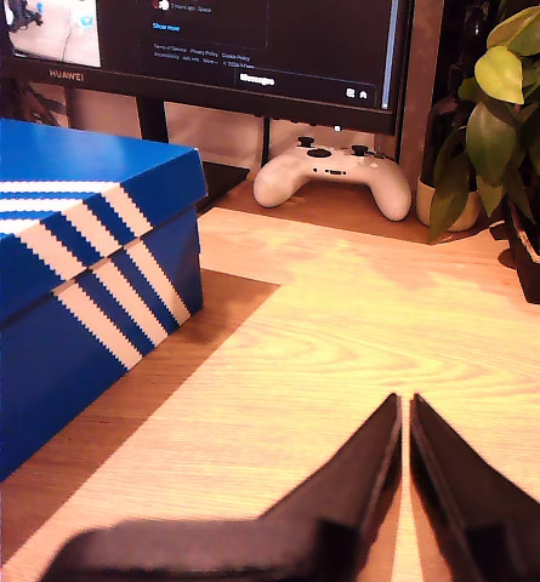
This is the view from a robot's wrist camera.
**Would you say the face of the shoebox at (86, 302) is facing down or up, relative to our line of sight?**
down

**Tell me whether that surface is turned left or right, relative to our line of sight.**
right

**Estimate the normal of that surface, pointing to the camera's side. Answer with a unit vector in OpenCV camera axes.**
(0.89, 0.27, -0.36)

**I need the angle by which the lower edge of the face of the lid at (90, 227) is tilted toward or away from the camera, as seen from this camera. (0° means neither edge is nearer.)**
away from the camera by 10 deg

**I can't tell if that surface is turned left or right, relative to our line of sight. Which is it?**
right

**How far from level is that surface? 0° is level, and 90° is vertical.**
86 deg

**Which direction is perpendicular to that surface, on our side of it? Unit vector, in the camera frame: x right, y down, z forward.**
(0.89, 0.16, -0.42)

